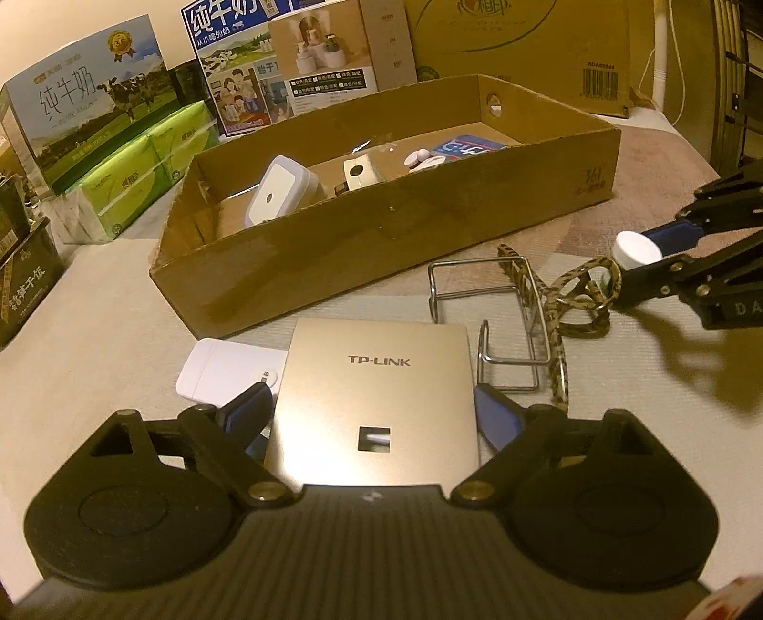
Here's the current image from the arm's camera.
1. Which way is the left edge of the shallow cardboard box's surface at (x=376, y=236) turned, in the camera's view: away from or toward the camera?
Toward.
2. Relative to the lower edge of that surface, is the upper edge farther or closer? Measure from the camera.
Closer.
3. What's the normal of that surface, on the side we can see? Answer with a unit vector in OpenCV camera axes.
[0.33, 0.67, -0.66]
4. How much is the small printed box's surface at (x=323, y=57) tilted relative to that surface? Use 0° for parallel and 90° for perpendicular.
44°.
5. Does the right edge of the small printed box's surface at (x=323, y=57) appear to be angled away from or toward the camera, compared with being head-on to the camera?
Toward.
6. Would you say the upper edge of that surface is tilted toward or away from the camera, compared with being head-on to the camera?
Toward.
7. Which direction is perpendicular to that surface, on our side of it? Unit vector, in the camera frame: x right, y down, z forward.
[-0.41, 0.72, -0.56]
